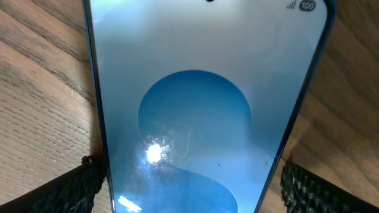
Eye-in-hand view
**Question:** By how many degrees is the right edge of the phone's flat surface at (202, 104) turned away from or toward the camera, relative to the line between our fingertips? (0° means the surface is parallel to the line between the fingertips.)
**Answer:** Toward by 1 degree.

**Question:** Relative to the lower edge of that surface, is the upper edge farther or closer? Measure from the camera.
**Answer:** Closer.

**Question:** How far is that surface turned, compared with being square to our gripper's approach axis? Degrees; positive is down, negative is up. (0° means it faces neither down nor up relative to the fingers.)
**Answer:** 1

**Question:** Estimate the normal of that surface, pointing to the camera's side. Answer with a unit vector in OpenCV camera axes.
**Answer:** x=-0.03, y=0.45, z=-0.89

